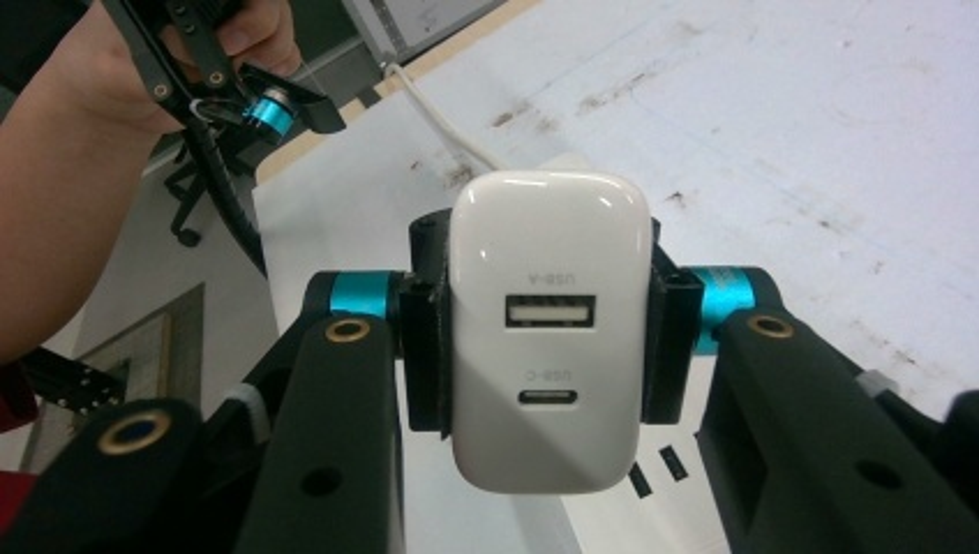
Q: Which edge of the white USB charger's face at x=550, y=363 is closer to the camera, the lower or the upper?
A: the upper edge
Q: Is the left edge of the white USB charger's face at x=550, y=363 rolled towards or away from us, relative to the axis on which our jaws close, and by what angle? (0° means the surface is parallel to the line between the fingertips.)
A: away from us by 1 degree
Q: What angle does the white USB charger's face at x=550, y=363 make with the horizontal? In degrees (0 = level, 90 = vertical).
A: 52 degrees
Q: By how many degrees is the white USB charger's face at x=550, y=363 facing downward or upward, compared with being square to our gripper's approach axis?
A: upward by 7 degrees
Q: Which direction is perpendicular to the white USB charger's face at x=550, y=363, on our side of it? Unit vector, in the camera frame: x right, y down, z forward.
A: [0.00, 0.18, -0.98]
